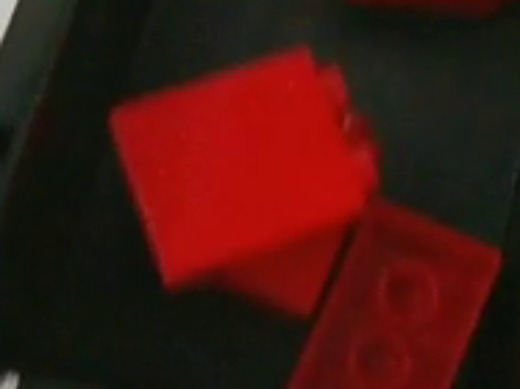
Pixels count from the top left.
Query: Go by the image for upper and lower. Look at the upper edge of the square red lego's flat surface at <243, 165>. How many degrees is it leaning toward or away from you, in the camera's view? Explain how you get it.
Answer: Normal (right, down, forward): [0.05, -0.21, -0.98]
Result: 14° away from me.
